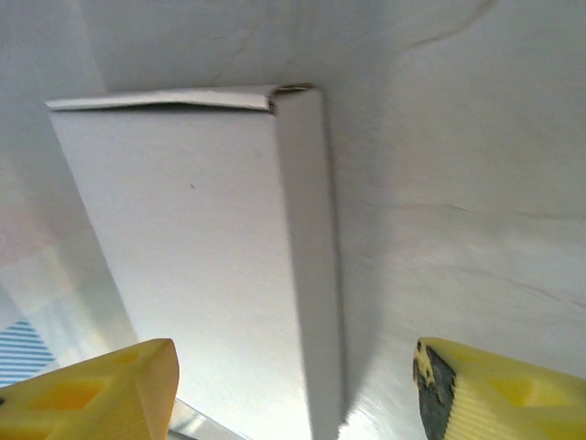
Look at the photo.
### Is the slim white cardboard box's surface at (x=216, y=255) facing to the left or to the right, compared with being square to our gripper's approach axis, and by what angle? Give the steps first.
Normal (right, down, forward): [-0.51, 0.44, -0.74]
Fingers: [-0.01, -0.44, 0.90]
Result: 31 degrees left.

